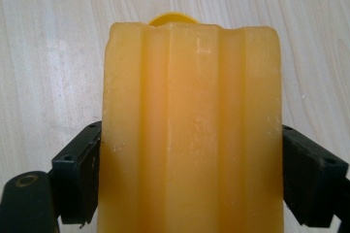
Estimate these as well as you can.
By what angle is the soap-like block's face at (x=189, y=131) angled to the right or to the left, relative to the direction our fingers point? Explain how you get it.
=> Normal (right, down, forward): (0.03, -0.07, -1.00)
Fingers: (-0.05, -0.31, 0.95)
Result: left by 1°
